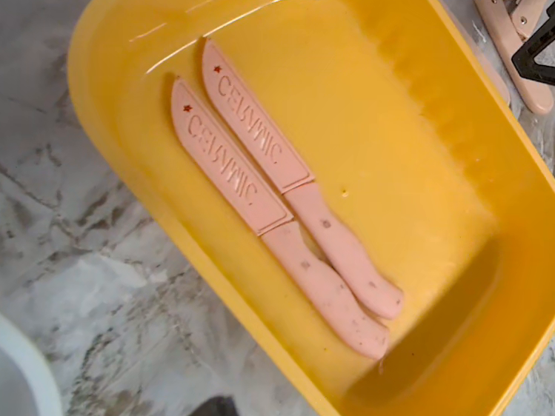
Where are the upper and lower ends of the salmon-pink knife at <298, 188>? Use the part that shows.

<194, 46> and <393, 319>

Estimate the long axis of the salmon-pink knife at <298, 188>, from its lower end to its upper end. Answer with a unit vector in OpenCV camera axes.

[-0.60, -0.80, -0.01]

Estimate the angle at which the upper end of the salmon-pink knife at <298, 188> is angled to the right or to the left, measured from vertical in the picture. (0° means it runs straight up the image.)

36° to the left

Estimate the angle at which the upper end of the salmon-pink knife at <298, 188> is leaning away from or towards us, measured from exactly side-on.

0°

